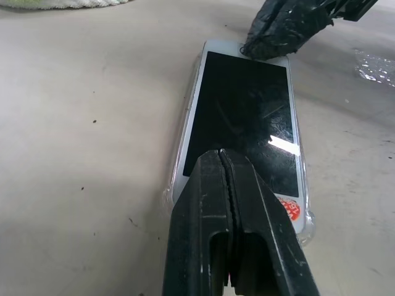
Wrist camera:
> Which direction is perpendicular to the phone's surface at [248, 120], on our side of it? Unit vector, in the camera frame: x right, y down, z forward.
[0.13, -0.57, -0.81]
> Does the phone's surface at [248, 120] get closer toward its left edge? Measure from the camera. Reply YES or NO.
YES
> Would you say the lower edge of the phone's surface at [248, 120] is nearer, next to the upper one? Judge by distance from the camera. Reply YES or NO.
YES
